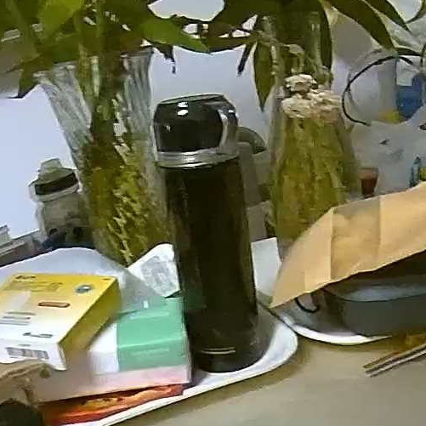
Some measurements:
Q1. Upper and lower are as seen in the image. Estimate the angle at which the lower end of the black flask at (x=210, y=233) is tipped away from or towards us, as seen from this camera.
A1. away by 18°

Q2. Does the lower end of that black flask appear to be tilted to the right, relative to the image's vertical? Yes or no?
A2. yes

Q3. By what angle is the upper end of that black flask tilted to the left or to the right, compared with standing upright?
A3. right by 1°

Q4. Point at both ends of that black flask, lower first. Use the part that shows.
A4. (x=229, y=372) and (x=189, y=96)

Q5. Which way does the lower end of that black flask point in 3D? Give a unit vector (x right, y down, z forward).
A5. (0.13, 0.96, 0.27)

